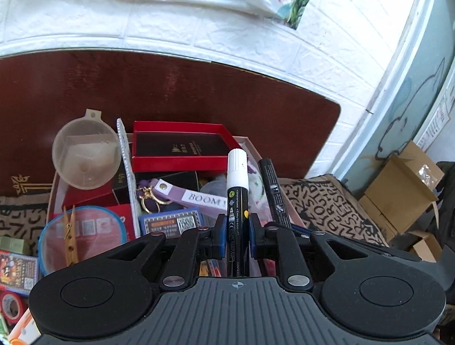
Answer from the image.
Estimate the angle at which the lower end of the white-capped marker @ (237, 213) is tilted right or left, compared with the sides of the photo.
right by 1°
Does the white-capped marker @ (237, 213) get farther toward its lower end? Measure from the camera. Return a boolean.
false
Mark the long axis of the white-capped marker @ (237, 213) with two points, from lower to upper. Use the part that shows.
(238, 276) and (237, 148)
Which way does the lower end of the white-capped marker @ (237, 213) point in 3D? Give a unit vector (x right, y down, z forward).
x=-0.02, y=0.78, z=-0.62
